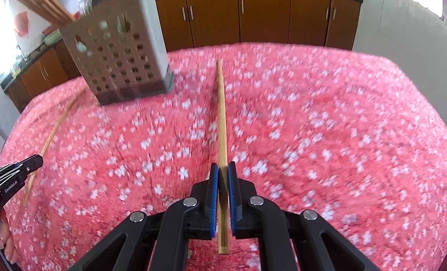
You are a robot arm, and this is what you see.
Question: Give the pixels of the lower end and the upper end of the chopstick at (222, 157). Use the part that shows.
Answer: (225, 254) and (220, 59)

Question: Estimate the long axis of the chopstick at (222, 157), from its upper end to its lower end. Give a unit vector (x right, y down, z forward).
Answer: x=0.02, y=0.76, z=-0.65

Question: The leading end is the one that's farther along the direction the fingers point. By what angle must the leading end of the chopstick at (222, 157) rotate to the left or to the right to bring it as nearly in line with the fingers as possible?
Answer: turn it right by 1°

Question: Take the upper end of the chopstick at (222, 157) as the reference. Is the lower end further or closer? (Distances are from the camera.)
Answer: closer

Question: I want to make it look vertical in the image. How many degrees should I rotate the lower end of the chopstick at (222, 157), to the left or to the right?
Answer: turn it left by 1°

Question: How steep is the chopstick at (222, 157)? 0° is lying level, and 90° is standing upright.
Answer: 2°

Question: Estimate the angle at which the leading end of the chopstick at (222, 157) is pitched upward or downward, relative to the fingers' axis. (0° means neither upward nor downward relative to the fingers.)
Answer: up by 31°

